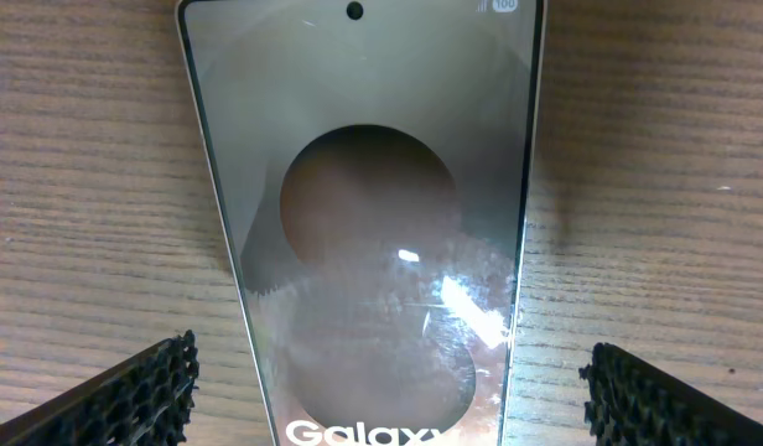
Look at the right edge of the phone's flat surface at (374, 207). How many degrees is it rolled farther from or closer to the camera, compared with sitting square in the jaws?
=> 2° closer
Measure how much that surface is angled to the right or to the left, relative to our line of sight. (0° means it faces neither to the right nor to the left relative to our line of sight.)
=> 5° left
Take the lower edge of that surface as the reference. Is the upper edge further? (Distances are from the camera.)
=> No
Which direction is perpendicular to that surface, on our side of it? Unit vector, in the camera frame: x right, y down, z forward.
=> [-0.07, 0.40, -0.91]
